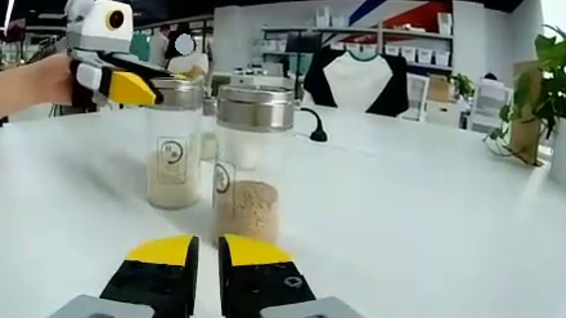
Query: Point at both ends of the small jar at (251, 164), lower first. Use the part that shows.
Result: (240, 240) and (259, 86)
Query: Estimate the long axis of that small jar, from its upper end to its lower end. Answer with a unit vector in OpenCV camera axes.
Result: (-0.14, 0.95, 0.27)
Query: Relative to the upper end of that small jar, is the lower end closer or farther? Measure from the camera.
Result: Farther.
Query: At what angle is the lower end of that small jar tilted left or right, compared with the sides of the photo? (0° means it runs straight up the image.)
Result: Left by 7 degrees.
